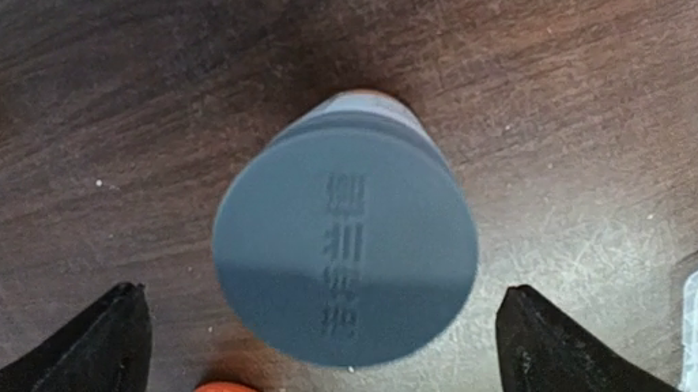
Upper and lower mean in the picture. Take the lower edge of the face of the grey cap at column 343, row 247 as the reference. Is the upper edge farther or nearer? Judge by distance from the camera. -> nearer
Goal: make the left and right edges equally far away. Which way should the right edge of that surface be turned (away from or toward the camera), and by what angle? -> turn it 4° away from the camera
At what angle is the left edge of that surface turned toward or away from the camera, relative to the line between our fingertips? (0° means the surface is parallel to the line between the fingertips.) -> 6° away
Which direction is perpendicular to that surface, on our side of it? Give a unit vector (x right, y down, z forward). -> x=-0.05, y=0.28, z=-0.96
